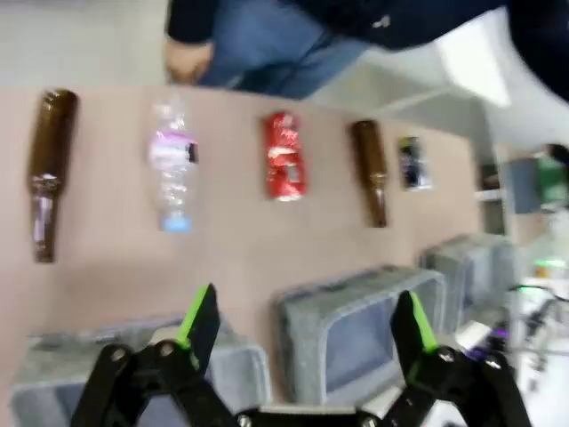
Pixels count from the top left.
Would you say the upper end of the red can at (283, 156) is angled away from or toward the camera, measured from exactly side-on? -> away from the camera
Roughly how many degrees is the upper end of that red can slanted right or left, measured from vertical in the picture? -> left by 8 deg
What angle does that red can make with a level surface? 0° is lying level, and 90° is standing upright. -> 2 deg
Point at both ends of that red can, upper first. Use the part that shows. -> (276, 111) and (289, 200)
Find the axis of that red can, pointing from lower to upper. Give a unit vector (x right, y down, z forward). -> x=-0.13, y=-0.99, z=0.09
